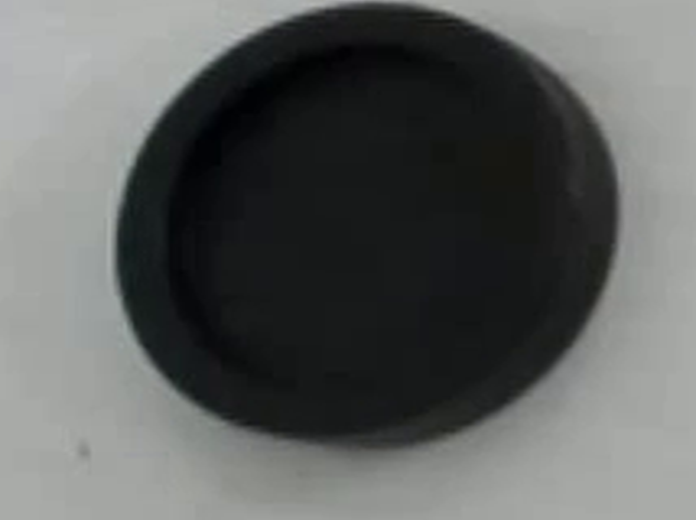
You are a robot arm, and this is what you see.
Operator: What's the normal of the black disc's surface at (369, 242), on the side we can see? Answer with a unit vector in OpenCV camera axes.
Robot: (-0.46, -0.20, -0.87)
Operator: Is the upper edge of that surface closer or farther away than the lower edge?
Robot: farther away
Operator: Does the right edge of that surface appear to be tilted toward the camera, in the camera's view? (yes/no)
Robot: yes
